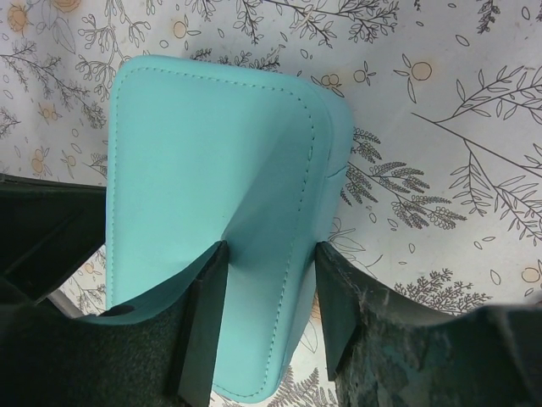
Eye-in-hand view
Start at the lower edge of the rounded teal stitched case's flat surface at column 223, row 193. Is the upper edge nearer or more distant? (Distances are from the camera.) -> Nearer
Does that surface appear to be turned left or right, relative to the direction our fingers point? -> Left
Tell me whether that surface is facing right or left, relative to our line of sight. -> Left
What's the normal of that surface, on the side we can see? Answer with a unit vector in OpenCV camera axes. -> x=-0.38, y=0.22, z=-0.90
